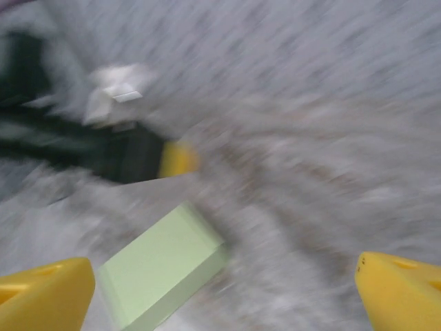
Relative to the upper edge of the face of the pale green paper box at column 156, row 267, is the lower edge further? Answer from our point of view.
Nope
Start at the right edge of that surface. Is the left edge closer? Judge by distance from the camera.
Nope
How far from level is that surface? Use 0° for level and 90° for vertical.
1 degree
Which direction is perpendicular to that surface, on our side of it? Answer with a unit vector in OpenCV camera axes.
x=-0.27, y=-0.66, z=-0.70
